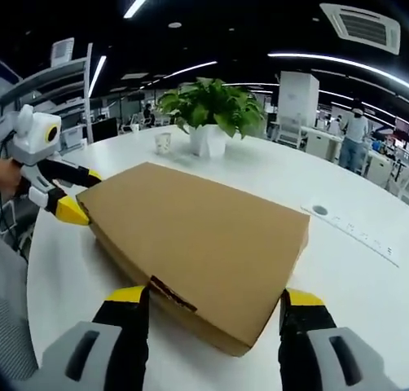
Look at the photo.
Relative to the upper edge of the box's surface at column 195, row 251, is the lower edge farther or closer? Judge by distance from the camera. Closer
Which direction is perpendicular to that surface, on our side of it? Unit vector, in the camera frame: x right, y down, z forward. [-0.03, -0.86, -0.51]
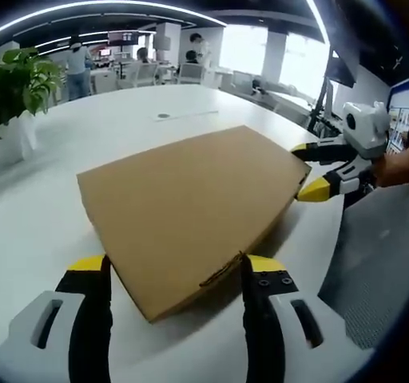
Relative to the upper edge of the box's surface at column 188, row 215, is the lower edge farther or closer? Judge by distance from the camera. Closer
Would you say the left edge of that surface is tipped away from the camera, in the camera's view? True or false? False
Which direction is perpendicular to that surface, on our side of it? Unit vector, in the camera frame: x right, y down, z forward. [0.19, -0.70, -0.69]
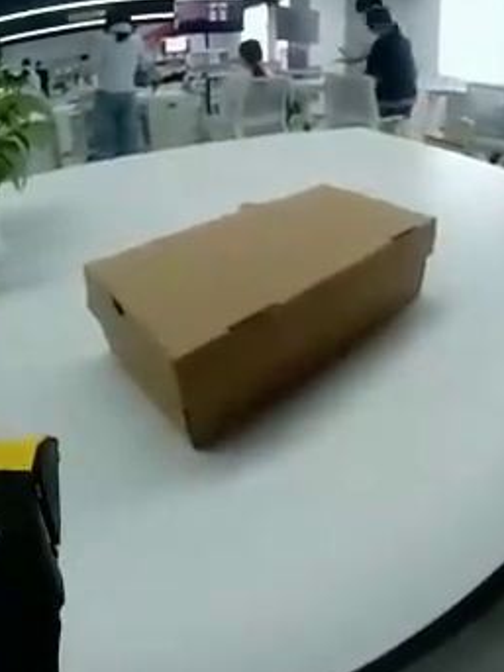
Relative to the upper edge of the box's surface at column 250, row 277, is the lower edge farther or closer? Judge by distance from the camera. Closer
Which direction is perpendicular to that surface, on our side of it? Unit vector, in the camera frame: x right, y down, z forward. [-0.06, -0.78, -0.62]
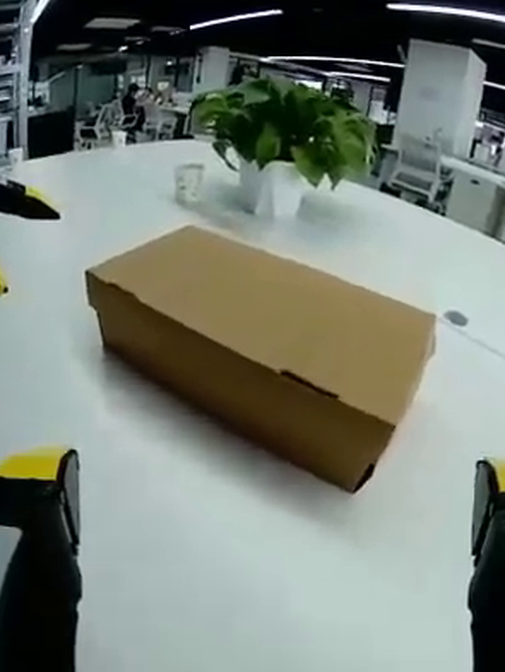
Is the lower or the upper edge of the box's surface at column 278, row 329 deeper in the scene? Upper
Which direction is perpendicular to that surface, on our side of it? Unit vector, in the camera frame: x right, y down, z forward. [0.08, -0.79, -0.61]
